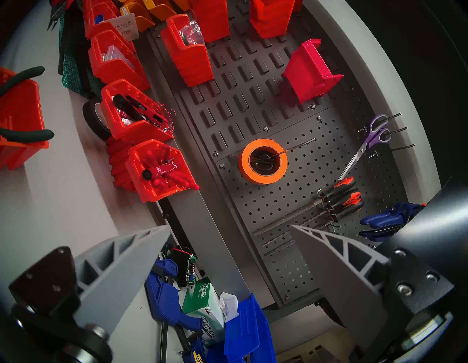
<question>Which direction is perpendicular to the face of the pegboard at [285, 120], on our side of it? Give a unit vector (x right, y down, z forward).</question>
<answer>x=0.00, y=0.01, z=-1.00</answer>
